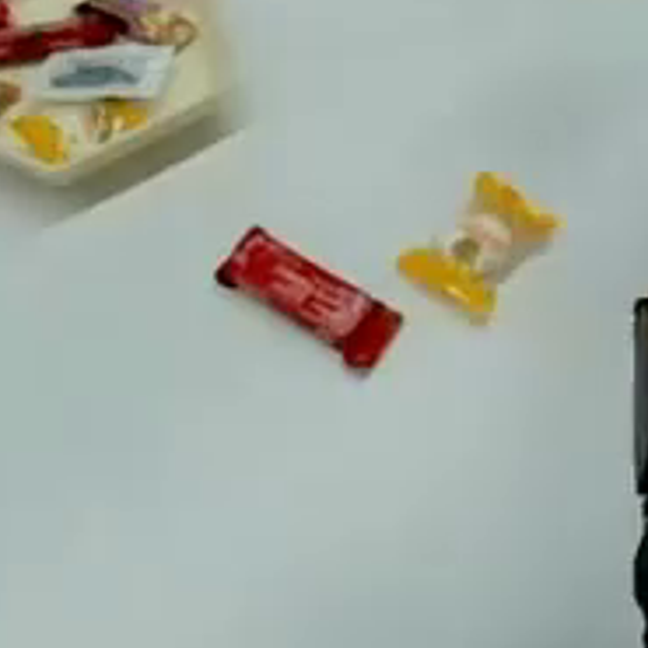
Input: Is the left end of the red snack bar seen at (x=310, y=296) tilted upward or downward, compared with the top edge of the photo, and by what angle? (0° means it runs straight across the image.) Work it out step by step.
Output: Ends: left (x=235, y=245); right (x=387, y=346)
Result: 33 deg up
